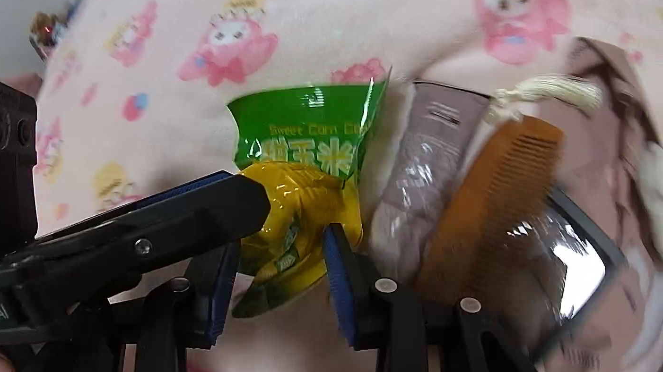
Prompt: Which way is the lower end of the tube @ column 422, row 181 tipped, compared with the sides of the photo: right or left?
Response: left

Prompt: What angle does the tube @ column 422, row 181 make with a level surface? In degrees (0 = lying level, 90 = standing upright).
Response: 1°

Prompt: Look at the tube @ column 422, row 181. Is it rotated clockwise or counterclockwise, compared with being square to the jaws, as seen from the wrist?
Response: clockwise

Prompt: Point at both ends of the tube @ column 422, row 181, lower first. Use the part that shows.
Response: column 380, row 273 and column 453, row 85

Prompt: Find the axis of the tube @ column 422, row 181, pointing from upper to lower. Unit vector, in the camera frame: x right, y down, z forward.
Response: x=-0.42, y=0.91, z=-0.03

